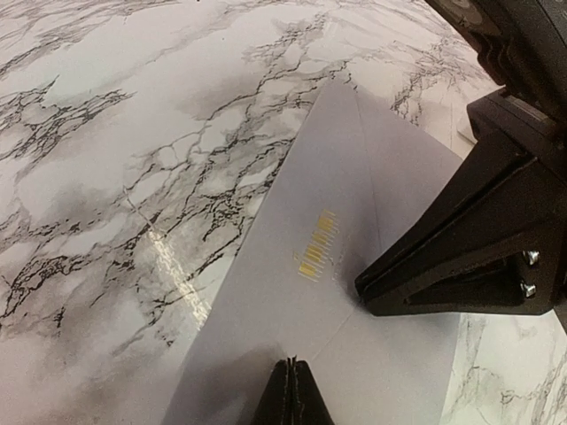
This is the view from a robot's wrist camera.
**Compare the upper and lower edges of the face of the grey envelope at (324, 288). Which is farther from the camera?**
upper

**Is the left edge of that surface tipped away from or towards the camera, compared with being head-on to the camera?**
towards

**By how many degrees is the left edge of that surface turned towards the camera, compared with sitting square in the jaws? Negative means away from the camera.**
16

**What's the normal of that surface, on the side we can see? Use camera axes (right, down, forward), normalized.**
[0.24, -0.45, -0.86]

